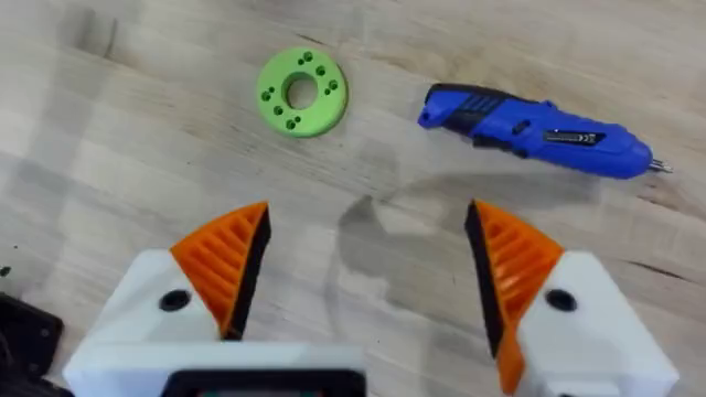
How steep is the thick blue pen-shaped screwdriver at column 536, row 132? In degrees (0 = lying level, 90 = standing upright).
6 degrees
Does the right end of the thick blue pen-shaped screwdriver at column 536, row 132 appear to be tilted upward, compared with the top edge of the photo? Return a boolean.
False
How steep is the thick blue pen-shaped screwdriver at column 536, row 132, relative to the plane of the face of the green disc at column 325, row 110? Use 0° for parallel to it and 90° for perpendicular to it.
7 degrees
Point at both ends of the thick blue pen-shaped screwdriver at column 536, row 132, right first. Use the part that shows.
column 671, row 172 and column 425, row 99
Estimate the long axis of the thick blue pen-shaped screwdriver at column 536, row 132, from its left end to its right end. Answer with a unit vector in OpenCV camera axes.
x=0.92, y=0.33, z=-0.22
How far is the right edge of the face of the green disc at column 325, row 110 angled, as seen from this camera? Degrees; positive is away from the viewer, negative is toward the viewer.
-11
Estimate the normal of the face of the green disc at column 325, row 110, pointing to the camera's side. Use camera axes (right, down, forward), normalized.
x=-0.12, y=0.03, z=-0.99
